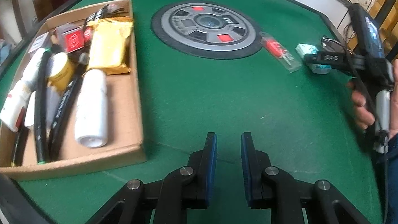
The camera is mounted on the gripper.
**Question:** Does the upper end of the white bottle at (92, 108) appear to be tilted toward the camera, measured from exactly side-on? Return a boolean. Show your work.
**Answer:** Ends: upper (96, 69); lower (92, 148)
Axis, lower to upper (right, down, forward): (-0.30, -0.84, 0.46)
Result: False

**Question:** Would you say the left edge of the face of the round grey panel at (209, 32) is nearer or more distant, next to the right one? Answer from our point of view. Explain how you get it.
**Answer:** Normal (right, down, forward): (0.12, -0.53, -0.84)
Result: Nearer.

